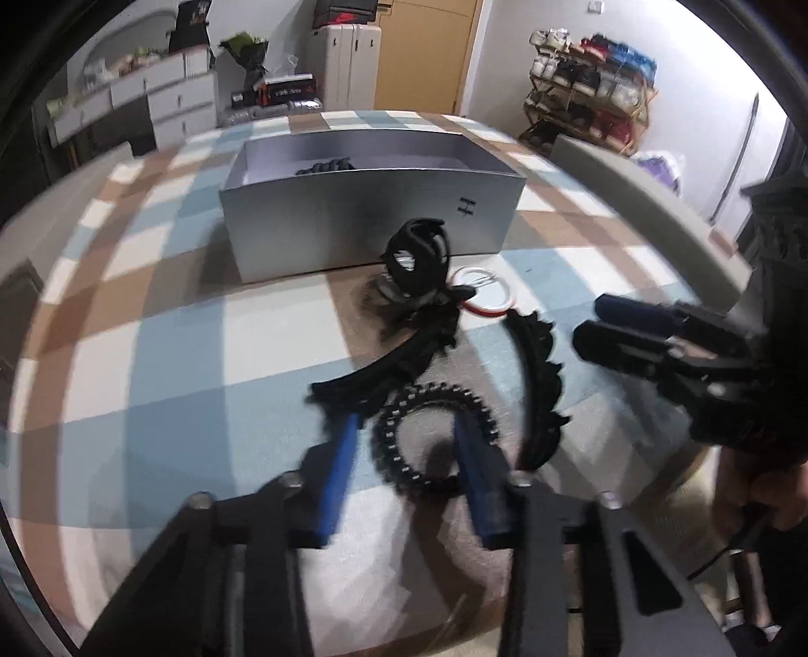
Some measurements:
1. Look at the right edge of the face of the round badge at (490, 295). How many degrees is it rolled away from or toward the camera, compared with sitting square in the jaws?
away by 6 degrees
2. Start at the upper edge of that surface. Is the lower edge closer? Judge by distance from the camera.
yep
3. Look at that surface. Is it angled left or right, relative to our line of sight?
right
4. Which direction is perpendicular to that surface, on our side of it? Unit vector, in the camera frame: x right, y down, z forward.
x=0.12, y=-0.65, z=-0.75
